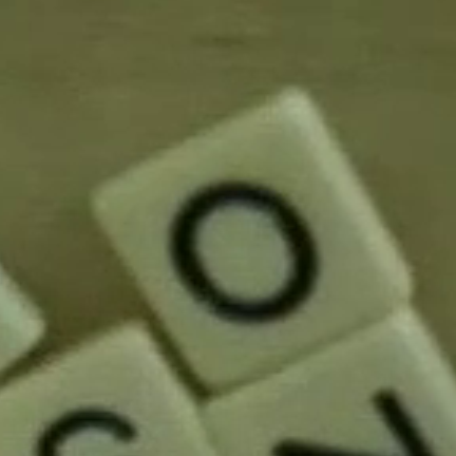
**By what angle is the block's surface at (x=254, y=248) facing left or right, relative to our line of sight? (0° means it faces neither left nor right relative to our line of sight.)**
left by 9 degrees

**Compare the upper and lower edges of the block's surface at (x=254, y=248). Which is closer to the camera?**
upper

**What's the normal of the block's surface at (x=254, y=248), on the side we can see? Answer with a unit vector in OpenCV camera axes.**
x=-0.15, y=0.35, z=-0.92

